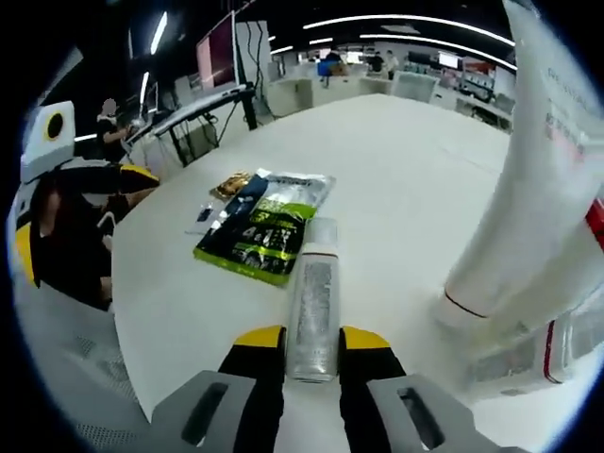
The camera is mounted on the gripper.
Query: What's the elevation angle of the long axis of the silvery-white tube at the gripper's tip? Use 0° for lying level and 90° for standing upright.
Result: 5 degrees
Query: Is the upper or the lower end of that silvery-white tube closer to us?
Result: The lower end
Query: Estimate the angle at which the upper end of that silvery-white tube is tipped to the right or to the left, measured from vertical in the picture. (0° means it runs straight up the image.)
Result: 4 degrees to the right
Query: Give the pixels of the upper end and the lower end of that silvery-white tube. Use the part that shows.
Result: (321, 218) and (309, 381)
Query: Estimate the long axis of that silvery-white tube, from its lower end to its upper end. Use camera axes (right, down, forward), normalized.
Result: (0.11, -0.66, 0.74)
